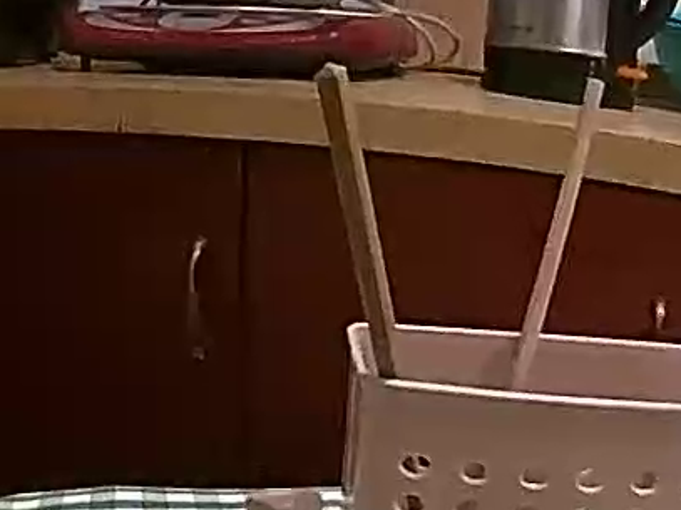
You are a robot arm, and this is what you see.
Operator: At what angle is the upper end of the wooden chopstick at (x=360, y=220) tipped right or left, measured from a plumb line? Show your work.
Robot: Ends: upper (x=327, y=65); lower (x=391, y=376)
Axis, lower to upper (right, down, forward): x=-0.18, y=-0.82, z=-0.54
Up: x=0.07, y=-0.97, z=-0.23
Result: 14° left
